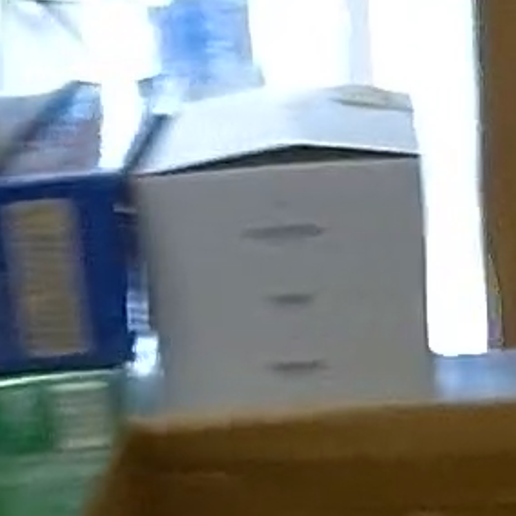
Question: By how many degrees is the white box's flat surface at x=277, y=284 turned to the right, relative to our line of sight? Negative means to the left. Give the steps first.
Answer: Normal (right, down, forward): [-0.03, 0.32, -0.95]
Result: -1

